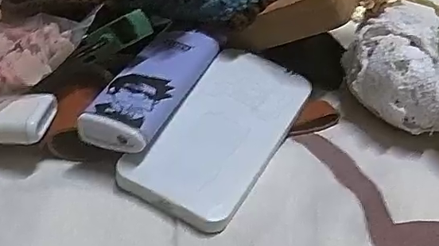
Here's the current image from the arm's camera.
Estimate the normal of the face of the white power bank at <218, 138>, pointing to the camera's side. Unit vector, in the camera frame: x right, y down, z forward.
(0.20, -0.67, -0.72)
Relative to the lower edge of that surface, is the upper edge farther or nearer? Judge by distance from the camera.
Farther.
